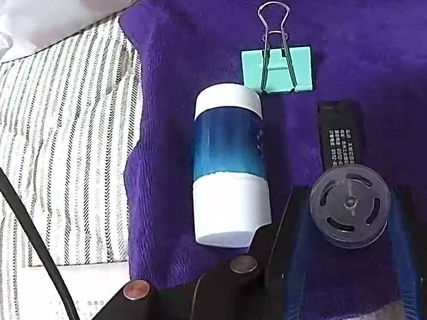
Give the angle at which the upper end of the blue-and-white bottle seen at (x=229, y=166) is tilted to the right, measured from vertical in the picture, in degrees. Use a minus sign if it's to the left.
-1
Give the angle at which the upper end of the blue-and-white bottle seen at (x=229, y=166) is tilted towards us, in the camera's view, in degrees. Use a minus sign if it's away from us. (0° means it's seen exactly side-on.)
-25
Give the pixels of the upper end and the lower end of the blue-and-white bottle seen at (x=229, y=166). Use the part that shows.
(x=229, y=83) and (x=233, y=248)
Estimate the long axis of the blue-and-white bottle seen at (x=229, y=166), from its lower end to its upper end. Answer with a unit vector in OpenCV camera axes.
x=0.01, y=-0.91, z=0.41
